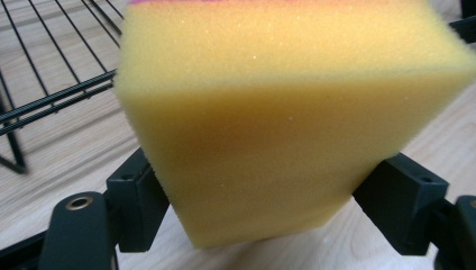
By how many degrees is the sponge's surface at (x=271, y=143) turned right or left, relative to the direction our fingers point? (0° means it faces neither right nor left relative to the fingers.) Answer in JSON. {"direction": "right", "degrees": 10}
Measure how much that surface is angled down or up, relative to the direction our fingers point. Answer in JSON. {"direction": "down", "degrees": 37}
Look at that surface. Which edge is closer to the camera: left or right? Left.
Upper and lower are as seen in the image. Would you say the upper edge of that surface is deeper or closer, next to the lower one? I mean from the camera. Closer.
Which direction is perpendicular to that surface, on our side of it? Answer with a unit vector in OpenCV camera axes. x=0.14, y=0.80, z=-0.58
